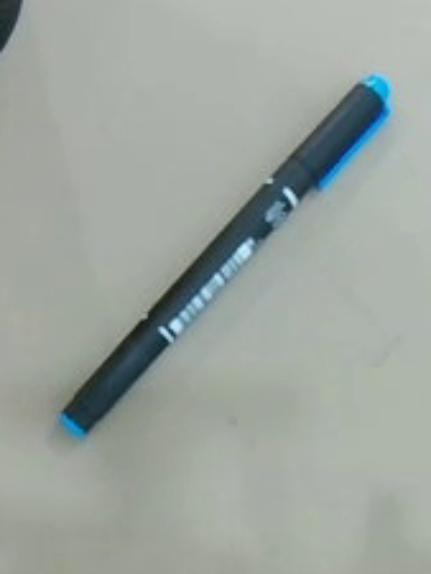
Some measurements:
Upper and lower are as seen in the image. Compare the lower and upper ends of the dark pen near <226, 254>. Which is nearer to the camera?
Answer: The lower end
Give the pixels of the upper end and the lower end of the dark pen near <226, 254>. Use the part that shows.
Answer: <391, 84> and <66, 428>
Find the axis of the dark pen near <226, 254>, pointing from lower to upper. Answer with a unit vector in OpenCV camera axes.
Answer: x=0.67, y=-0.71, z=0.22
